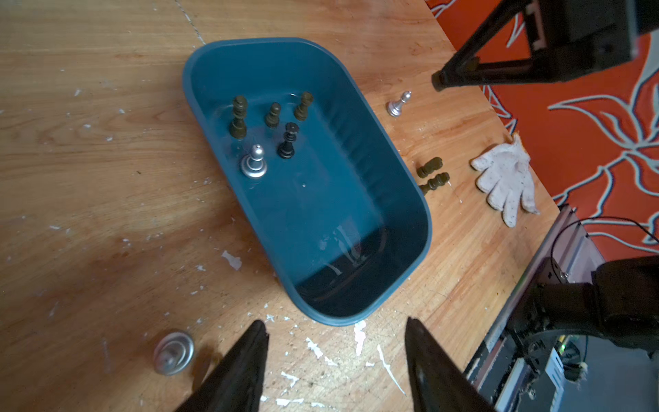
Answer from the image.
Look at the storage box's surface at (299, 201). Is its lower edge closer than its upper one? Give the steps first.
Normal (right, down, forward): [0.40, -0.33, -0.86]
Result: yep
